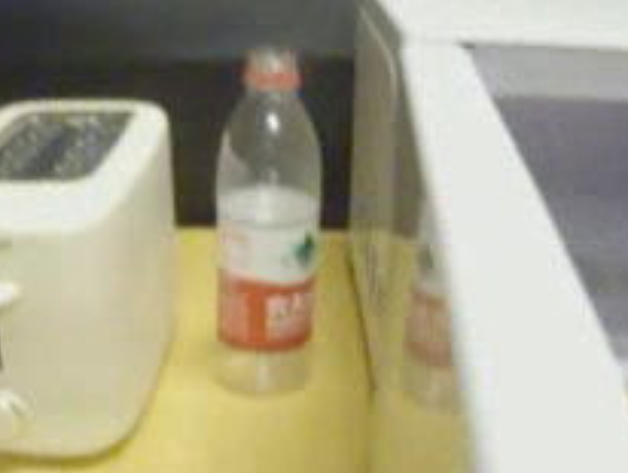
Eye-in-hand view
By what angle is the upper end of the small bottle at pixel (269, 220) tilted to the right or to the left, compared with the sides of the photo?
to the right by 2 deg

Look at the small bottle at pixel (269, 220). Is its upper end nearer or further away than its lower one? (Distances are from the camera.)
nearer

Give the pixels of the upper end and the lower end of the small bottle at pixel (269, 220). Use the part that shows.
(272, 47) and (263, 392)

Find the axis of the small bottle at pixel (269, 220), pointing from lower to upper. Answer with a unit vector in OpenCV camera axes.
x=0.04, y=-0.98, z=-0.21

